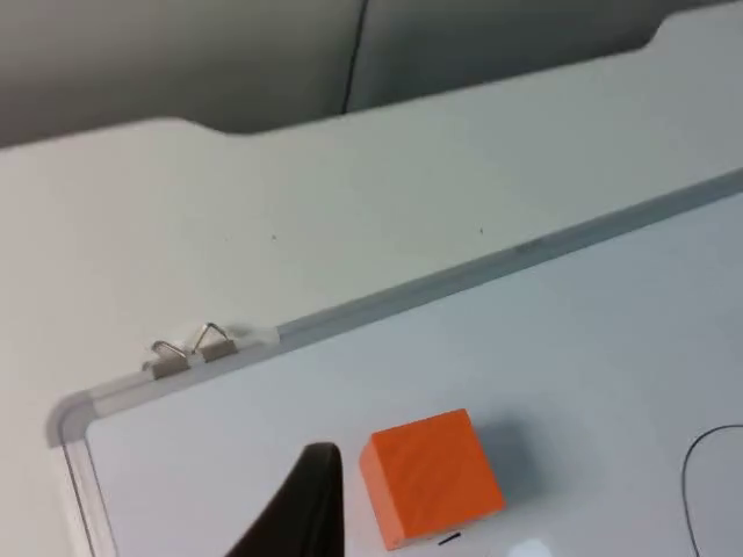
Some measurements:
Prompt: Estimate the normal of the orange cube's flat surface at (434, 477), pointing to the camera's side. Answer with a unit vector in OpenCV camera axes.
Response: (0.13, -0.50, -0.86)

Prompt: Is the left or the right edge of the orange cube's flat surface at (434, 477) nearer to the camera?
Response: the left edge

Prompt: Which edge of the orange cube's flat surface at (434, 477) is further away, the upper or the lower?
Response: the upper edge

